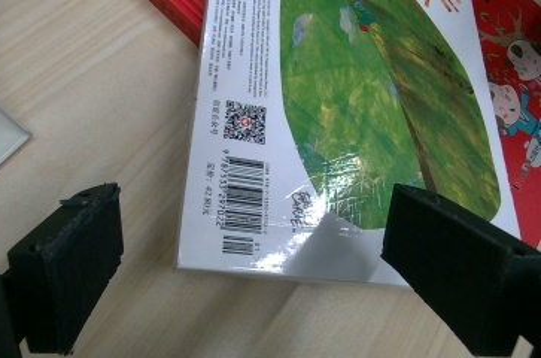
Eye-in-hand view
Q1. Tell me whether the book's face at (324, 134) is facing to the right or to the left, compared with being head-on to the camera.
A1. right

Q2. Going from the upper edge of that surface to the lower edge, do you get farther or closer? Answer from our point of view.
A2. closer

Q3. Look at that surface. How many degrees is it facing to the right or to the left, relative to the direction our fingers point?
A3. 15° right

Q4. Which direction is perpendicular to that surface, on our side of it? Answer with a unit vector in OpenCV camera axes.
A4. [0.34, -0.28, -0.90]

